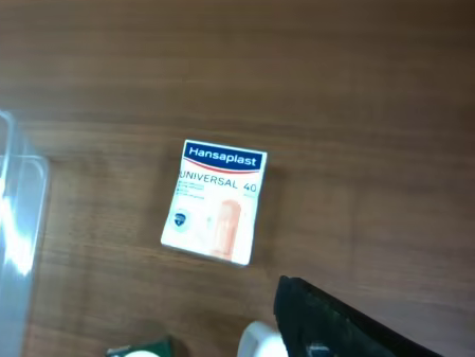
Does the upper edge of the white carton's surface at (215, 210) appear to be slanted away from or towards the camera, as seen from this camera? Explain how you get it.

Normal (right, down, forward): x=0.10, y=-0.27, z=-0.96
Result: away from the camera

